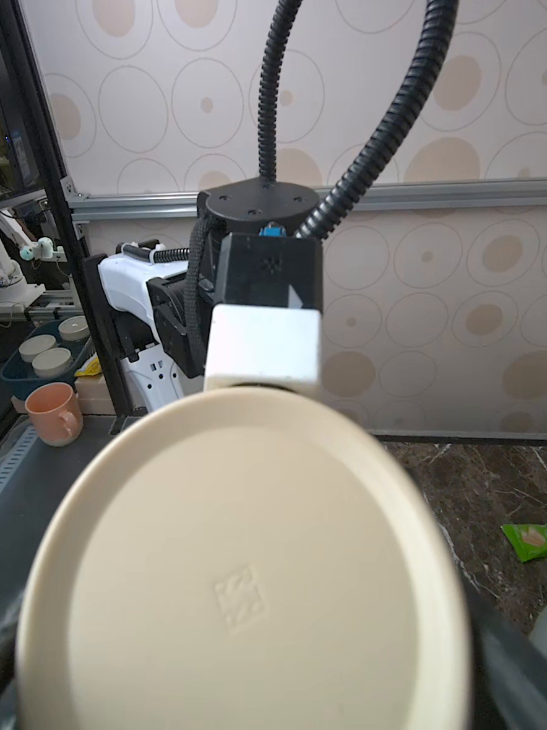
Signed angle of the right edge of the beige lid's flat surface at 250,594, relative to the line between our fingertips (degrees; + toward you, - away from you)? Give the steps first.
Normal (right, down, forward): (0.00, -0.57, -0.82)
Line between the fingertips: (1.00, 0.01, 0.07)
Result: 4
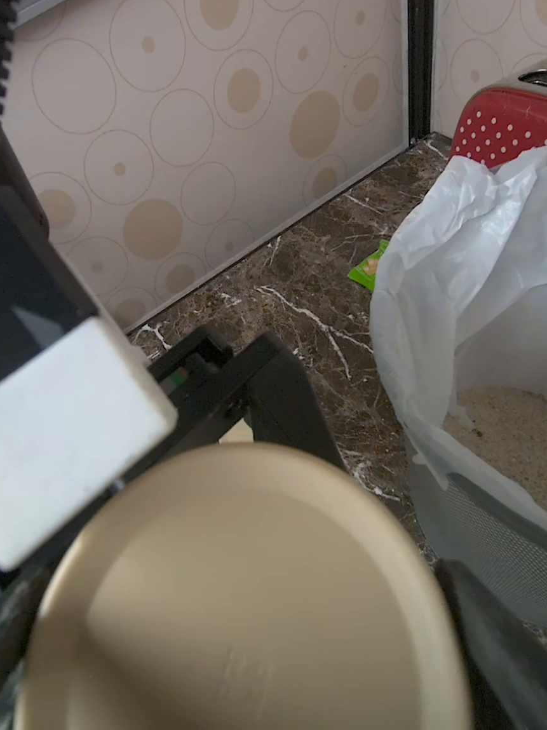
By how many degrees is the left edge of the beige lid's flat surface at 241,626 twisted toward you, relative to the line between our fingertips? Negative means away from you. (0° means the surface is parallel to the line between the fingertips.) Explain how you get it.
Normal (right, down, forward): (0.02, -0.34, -0.94)
Line between the fingertips: (1.00, 0.01, 0.06)
Result: -2
